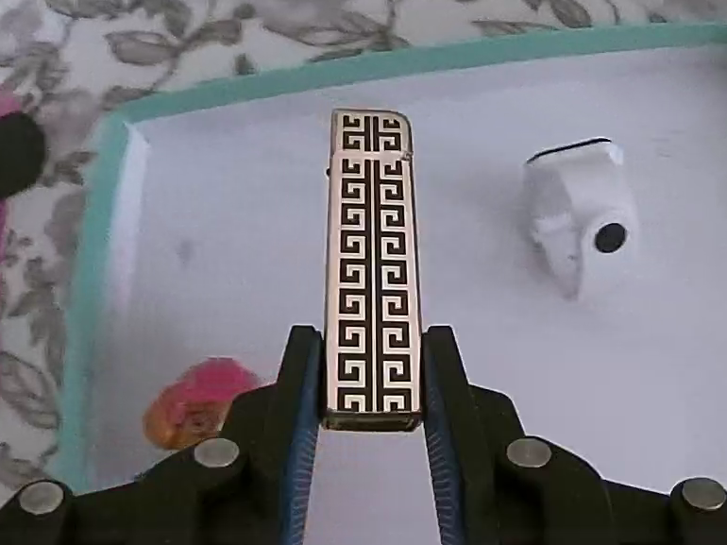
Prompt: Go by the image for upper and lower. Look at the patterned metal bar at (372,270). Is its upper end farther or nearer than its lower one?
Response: Farther

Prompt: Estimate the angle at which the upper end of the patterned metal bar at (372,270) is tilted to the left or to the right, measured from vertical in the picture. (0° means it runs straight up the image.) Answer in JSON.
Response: {"direction": "left", "degrees": 1}

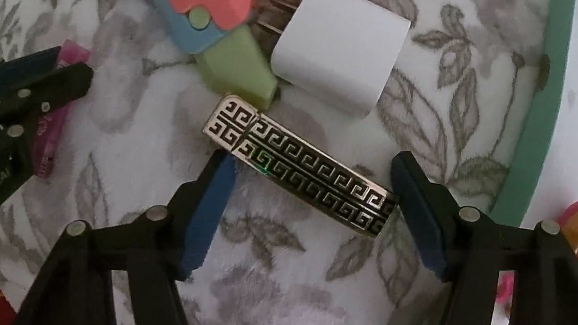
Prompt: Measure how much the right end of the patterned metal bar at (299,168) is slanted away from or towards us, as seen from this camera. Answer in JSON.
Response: {"direction": "away", "degrees": 3}

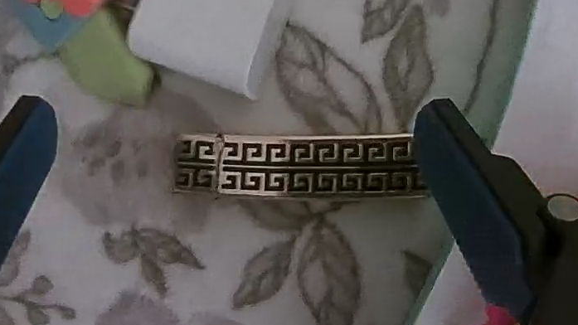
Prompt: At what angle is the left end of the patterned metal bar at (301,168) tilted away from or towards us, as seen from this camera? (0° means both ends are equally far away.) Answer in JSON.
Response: {"direction": "away", "degrees": 7}

